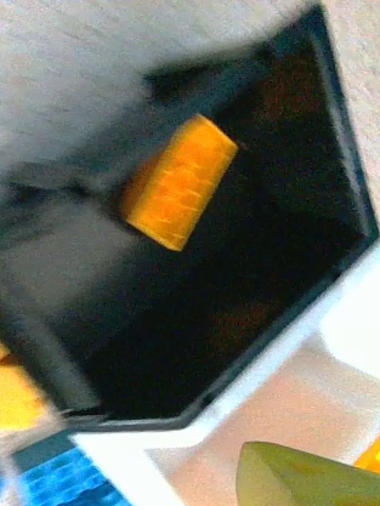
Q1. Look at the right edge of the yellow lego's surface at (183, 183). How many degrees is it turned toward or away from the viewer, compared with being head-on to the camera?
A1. Away by 34°.

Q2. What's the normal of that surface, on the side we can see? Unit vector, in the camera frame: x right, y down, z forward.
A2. [0.56, 0.23, -0.80]

